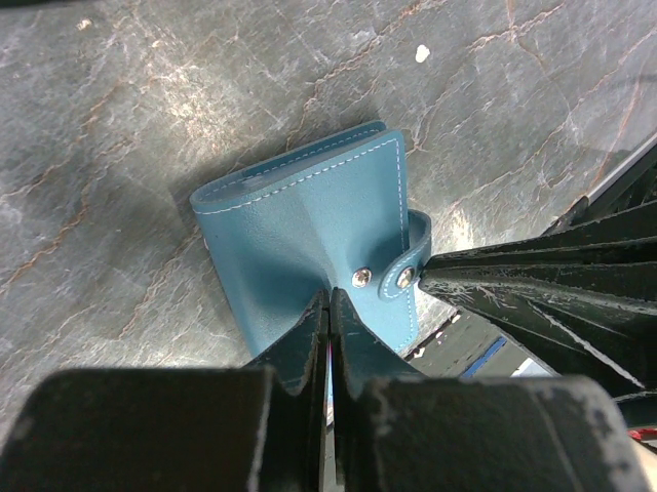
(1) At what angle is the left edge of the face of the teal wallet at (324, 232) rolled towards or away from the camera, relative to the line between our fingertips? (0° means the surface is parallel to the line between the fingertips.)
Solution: Towards by 31°
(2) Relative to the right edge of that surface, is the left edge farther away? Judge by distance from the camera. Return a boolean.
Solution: False
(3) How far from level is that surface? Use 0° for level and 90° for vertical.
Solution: 3°
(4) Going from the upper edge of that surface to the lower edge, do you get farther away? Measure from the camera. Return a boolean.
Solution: True
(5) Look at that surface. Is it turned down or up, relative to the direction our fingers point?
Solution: Up
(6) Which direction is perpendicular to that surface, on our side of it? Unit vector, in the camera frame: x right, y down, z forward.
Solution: [0.51, 0.39, -0.76]
